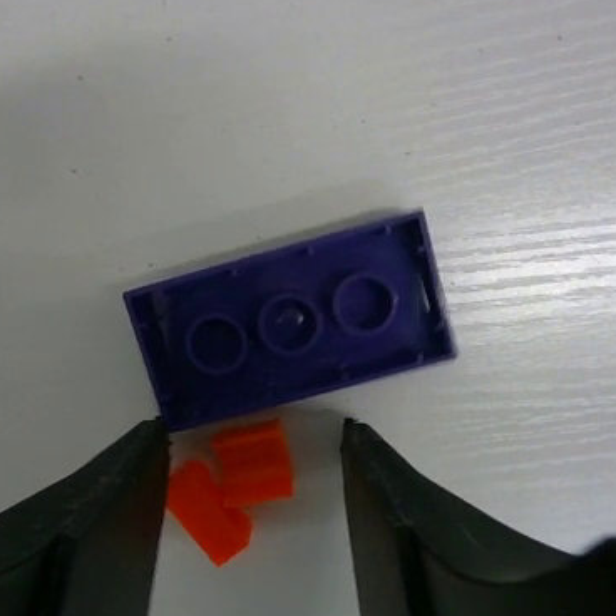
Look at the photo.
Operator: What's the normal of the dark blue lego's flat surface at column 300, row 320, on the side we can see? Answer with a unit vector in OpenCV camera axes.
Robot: (0.01, 0.05, -1.00)
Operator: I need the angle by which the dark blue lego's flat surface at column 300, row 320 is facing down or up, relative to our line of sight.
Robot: Down by 4°
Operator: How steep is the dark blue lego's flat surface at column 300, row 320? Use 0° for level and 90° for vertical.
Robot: 3°
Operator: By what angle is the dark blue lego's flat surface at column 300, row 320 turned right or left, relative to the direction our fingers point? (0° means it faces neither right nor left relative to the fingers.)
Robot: Left by 2°
